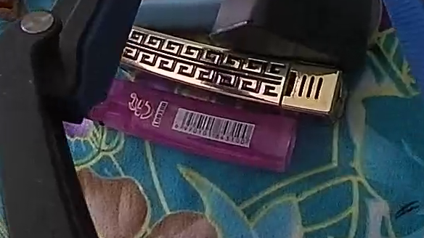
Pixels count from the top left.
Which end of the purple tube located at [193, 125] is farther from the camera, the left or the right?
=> Left.
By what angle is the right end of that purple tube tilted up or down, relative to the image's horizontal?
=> 15 deg down.
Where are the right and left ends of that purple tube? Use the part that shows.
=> [293, 147] and [96, 93]
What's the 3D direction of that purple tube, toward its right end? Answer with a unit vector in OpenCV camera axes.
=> [0.91, 0.23, -0.34]
